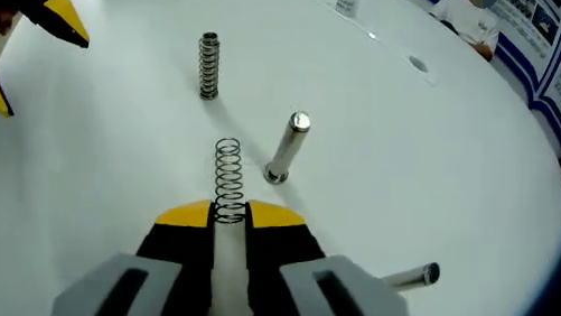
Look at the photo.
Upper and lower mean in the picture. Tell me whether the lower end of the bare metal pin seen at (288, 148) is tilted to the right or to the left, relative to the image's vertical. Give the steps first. Ends: lower (270, 182); upper (305, 112)
Result: Left.
